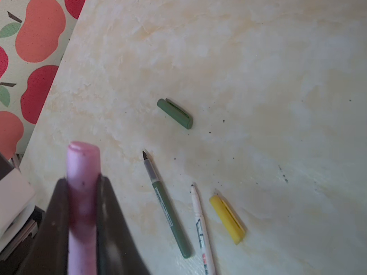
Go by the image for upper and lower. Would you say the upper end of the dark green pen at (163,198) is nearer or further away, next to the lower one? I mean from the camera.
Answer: further away
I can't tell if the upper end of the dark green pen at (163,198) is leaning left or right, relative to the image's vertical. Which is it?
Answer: left
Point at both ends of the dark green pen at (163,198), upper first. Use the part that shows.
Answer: (143,150) and (189,257)
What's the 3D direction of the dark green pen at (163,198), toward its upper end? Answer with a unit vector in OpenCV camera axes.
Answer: (-0.45, -0.81, 0.38)
